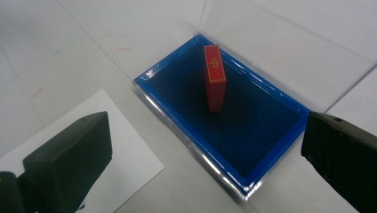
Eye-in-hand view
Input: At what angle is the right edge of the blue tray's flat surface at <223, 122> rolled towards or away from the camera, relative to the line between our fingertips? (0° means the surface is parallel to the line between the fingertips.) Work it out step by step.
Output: Normal (right, down, forward): [-0.08, -0.47, -0.88]
Line between the fingertips: [1.00, 0.01, 0.01]
Result: 5° towards the camera
